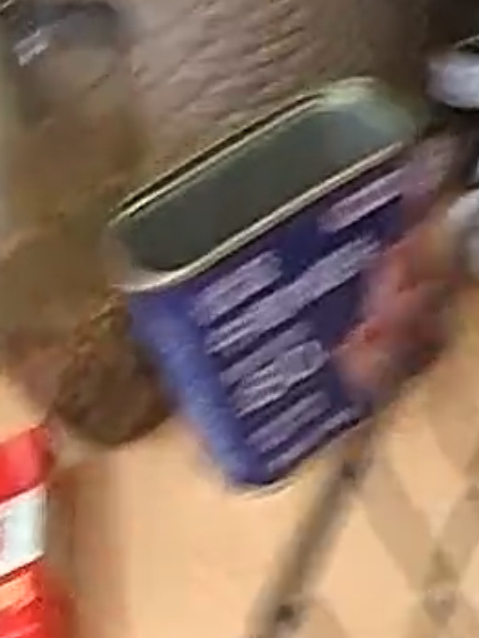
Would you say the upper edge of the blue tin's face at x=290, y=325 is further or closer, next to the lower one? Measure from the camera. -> Closer.
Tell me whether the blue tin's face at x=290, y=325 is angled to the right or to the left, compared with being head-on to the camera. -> Right.
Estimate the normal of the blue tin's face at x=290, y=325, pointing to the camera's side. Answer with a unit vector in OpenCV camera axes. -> x=0.43, y=0.45, z=-0.78
